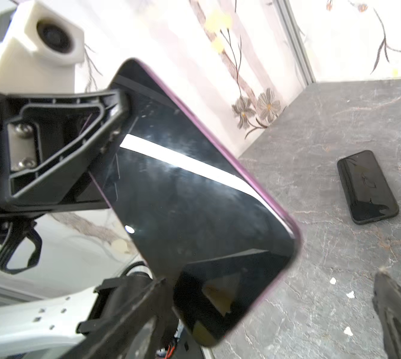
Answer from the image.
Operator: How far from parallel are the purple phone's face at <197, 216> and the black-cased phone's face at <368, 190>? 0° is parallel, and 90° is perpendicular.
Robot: 39°
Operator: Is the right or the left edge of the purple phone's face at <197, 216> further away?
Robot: left
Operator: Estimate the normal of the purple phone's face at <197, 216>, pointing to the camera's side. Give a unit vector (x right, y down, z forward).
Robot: (-0.63, -0.05, -0.78)
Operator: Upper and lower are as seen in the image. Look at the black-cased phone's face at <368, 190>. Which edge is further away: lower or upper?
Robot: upper
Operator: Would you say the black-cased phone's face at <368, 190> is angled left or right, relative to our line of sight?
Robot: left
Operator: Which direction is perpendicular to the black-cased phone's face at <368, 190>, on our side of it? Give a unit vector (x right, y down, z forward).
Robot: (-0.65, -0.63, -0.43)
